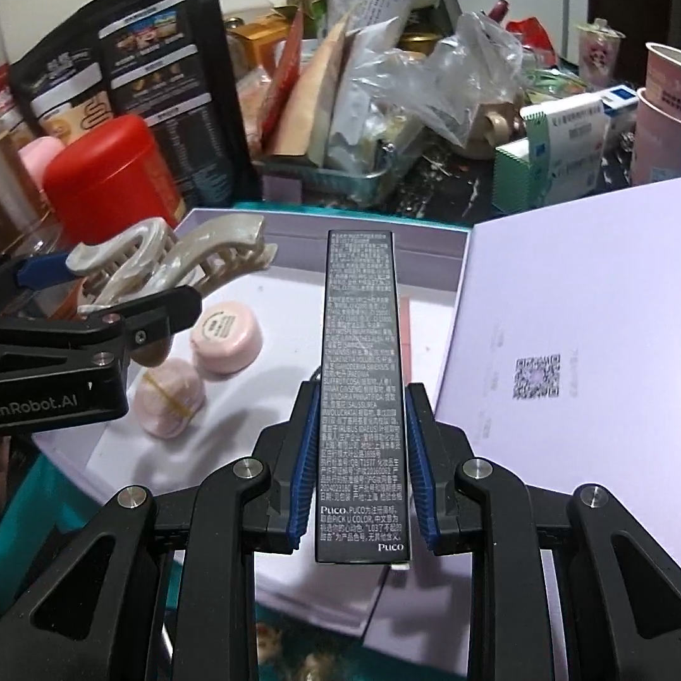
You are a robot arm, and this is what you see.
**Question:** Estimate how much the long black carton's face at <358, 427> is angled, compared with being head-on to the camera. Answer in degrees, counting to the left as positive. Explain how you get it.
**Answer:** Normal (right, down, forward): x=-0.04, y=-0.49, z=-0.87
Result: 0

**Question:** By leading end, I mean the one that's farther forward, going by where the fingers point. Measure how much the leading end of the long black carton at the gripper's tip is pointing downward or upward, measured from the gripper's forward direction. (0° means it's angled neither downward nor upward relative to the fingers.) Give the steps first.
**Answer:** Ends: upper <364, 231>; lower <357, 566>
Axis, lower to upper (right, down, forward): x=0.05, y=-0.87, z=0.49
Fingers: x=0.05, y=-0.38, z=0.92
Result: Up by 38 degrees.

